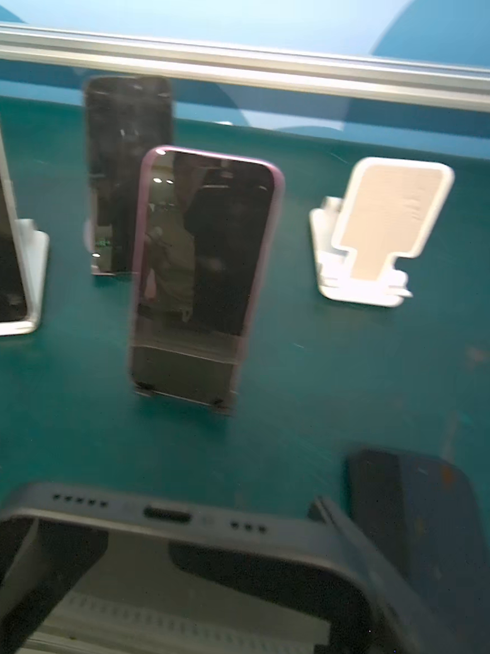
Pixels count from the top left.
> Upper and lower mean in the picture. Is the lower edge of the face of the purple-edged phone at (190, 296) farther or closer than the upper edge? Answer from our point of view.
farther
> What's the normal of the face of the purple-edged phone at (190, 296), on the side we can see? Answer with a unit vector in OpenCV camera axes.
x=0.04, y=0.45, z=-0.89
